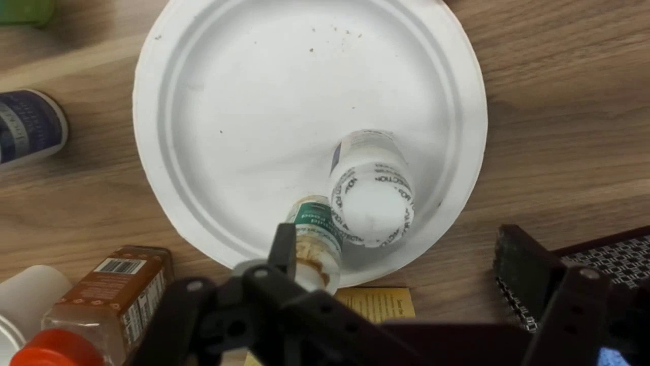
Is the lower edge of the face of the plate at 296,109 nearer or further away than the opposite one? further away
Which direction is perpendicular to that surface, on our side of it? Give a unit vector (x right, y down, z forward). [-0.07, 0.37, -0.93]
